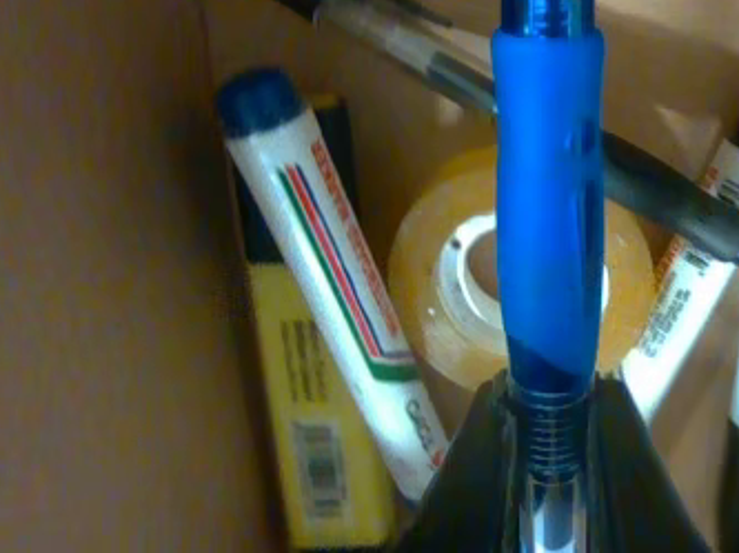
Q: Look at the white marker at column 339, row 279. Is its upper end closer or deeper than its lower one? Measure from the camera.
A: Closer
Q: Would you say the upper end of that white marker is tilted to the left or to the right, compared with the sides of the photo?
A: Left
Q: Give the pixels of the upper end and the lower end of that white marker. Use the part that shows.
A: column 243, row 73 and column 437, row 488
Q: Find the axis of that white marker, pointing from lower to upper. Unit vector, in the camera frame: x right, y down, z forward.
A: [-0.37, -0.82, -0.43]
